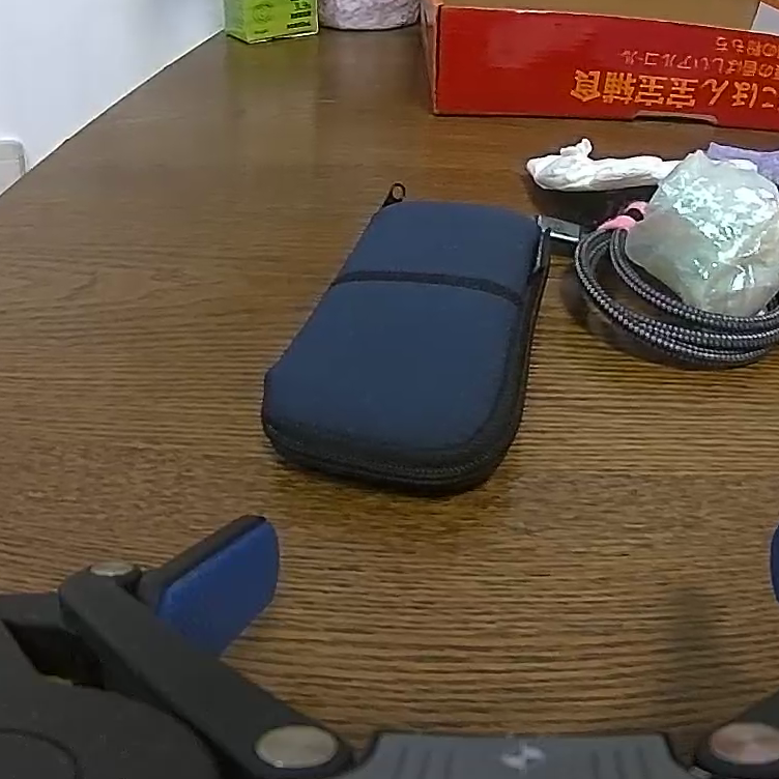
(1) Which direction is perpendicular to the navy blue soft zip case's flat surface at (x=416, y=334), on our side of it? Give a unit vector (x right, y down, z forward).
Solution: (-0.05, -0.75, -0.66)
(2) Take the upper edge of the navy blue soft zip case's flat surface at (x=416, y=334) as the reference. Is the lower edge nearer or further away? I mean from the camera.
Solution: nearer
